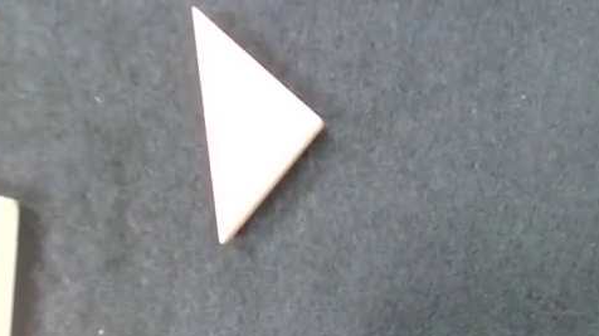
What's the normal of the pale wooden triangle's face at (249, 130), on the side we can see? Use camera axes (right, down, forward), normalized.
[-0.12, -0.04, -0.99]
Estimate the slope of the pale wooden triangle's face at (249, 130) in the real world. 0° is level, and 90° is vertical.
2°
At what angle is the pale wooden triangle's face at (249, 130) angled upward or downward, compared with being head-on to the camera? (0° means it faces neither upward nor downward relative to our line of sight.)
Upward by 6°
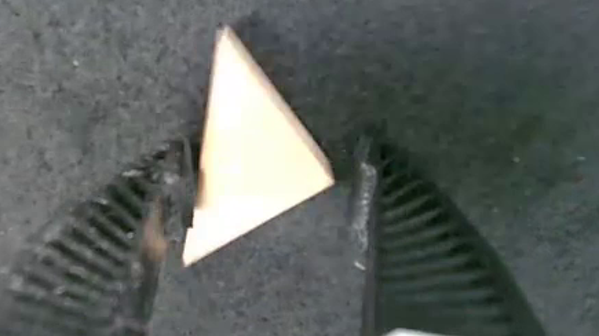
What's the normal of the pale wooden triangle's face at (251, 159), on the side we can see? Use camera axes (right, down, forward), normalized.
[0.02, 0.51, -0.86]
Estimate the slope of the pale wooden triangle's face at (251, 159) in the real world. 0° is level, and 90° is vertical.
4°
